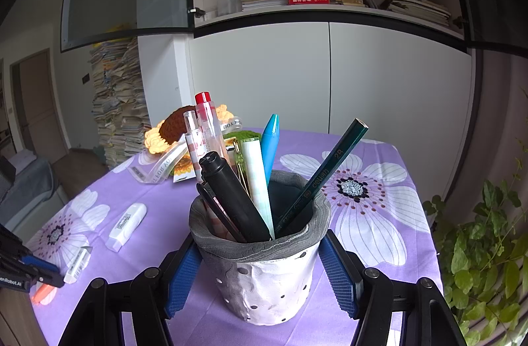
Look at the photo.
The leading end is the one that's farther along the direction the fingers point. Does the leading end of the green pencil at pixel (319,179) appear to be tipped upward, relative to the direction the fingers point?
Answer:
no
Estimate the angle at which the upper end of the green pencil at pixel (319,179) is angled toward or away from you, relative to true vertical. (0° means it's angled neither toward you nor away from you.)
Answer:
3° away from me
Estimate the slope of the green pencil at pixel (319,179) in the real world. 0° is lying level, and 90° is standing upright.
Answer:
60°
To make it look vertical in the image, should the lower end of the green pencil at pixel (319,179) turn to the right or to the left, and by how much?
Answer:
turn it 38° to the right
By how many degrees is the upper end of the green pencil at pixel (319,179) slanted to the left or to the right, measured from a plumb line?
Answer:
30° to the right
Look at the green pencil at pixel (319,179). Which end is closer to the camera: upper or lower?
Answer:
the upper end
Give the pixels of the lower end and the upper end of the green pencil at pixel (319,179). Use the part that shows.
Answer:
(273,234) and (362,121)
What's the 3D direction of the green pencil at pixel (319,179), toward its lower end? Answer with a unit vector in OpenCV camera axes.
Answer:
[-0.44, 0.73, 0.52]
